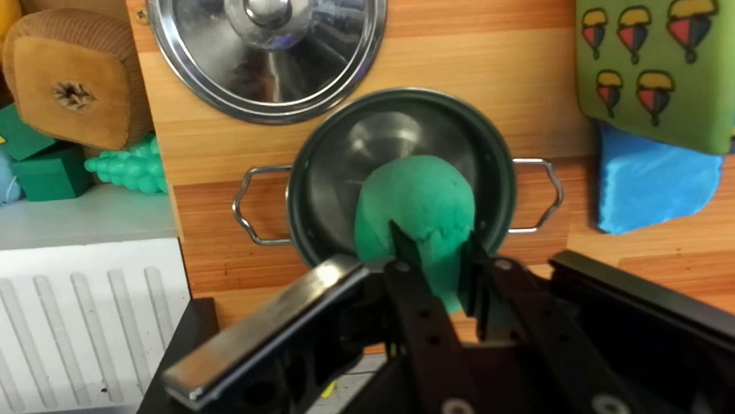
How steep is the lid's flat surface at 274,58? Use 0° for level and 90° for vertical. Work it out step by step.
Normal (right, down, forward): [0.07, 0.36, -0.93]
Up: [0.06, 0.33, -0.94]
Result: 2°
